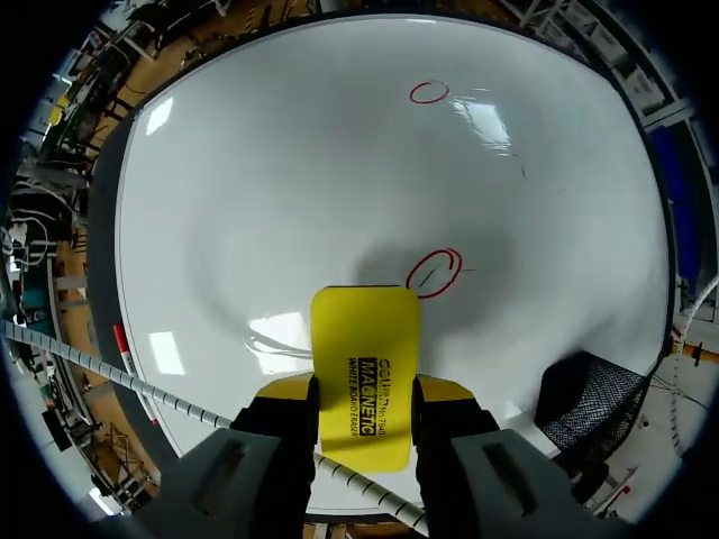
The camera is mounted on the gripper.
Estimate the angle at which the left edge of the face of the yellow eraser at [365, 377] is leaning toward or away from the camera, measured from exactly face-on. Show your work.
Normal (right, down, forward): (-0.03, -0.06, -1.00)
Result: 0°
